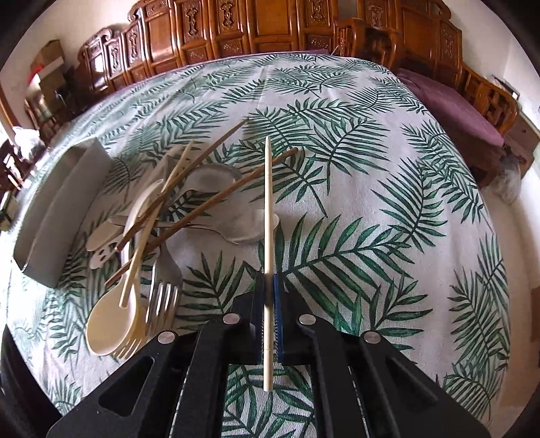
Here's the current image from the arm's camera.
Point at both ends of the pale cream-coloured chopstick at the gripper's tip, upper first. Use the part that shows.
[268, 136] and [269, 391]
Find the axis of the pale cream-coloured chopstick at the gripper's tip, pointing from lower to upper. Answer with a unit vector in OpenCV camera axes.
[-0.01, -0.84, 0.54]
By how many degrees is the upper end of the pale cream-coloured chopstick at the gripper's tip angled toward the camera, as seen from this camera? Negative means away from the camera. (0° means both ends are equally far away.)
-30
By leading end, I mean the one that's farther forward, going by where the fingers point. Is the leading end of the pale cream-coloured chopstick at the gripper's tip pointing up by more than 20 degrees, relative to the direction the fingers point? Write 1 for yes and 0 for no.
1
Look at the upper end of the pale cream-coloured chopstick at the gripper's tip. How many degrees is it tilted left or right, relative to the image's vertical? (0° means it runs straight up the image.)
0 degrees
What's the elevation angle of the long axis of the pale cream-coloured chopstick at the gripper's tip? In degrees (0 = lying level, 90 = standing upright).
0 degrees
